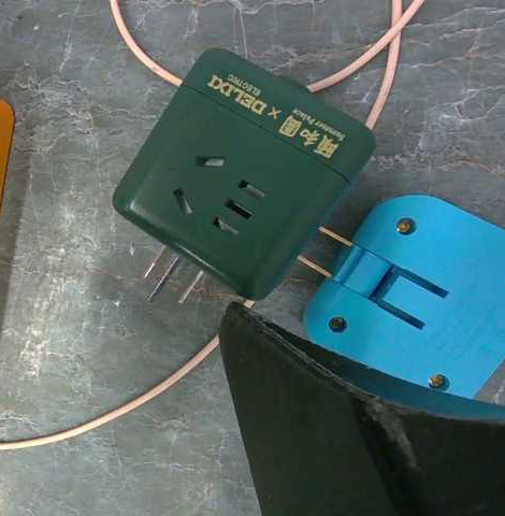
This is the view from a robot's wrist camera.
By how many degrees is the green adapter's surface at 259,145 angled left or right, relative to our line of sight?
2° right
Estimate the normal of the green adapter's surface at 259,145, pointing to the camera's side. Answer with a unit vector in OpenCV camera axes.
x=0.03, y=0.06, z=-1.00
